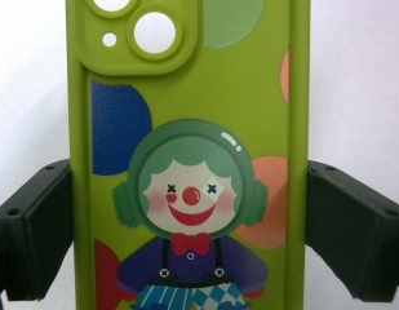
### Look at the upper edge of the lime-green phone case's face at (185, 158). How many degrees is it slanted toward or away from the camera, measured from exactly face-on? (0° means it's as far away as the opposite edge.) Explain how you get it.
Normal (right, down, forward): x=0.11, y=0.07, z=-0.99
Result: 5 degrees toward

